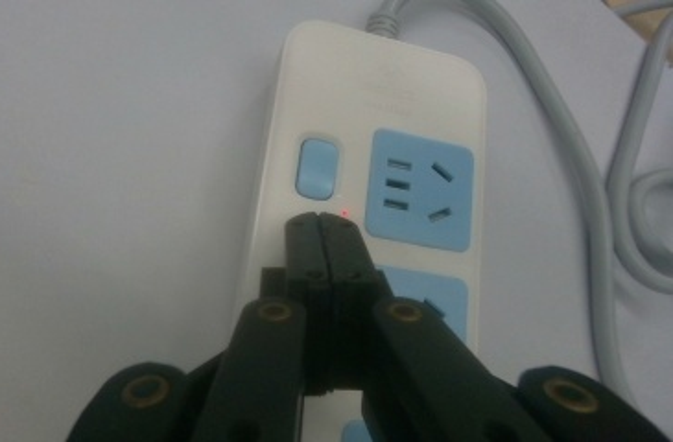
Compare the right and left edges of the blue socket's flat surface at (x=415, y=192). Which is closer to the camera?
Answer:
the left edge
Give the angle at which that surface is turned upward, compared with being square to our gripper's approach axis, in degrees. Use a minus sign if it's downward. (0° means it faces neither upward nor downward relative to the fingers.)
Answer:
29
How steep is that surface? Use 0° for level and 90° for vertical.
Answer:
2°
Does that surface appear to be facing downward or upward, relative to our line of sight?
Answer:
upward
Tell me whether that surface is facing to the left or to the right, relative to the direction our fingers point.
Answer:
to the right
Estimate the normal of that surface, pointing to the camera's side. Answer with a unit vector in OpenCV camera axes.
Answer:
x=0.29, y=-0.19, z=-0.94
